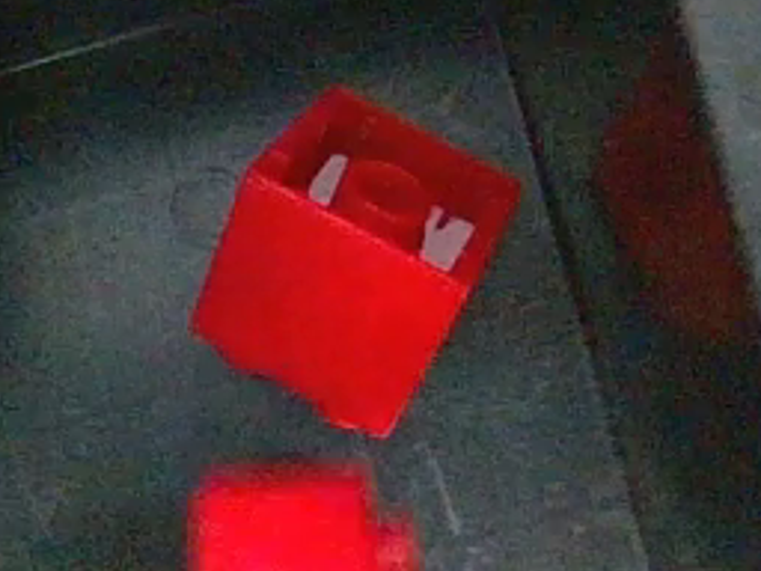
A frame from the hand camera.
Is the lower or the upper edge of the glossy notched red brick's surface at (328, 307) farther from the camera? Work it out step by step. Normal (right, down, forward): (-0.34, 0.38, -0.86)
Result: Lower.
